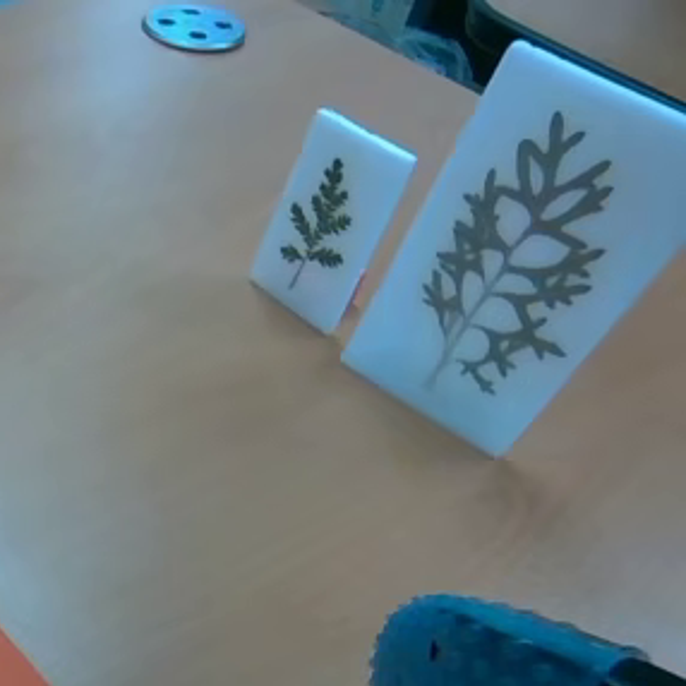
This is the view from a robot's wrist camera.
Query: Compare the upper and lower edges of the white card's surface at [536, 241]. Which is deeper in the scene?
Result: lower
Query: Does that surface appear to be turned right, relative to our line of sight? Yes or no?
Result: no
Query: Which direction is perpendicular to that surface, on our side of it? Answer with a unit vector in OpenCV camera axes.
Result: [-0.49, 0.36, -0.79]
